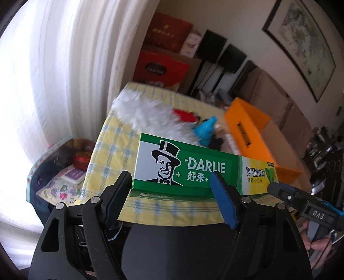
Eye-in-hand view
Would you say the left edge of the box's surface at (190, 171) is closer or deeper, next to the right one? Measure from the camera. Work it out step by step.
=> Normal (right, down, forward): x=0.34, y=-0.49, z=-0.80
Result: Closer
